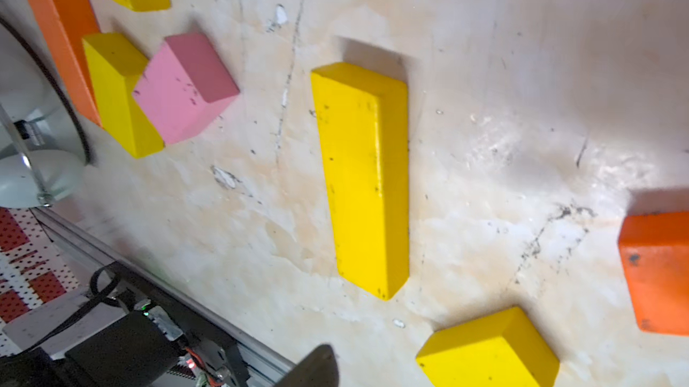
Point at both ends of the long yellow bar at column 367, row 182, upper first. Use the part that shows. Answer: column 361, row 63 and column 372, row 303
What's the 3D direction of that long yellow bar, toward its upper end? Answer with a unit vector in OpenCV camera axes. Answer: [-0.08, -0.82, -0.57]
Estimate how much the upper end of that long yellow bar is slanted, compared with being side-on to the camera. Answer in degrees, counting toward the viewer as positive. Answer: 36
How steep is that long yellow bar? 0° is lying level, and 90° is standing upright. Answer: 1°
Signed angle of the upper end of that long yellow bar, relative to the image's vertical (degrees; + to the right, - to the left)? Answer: -3
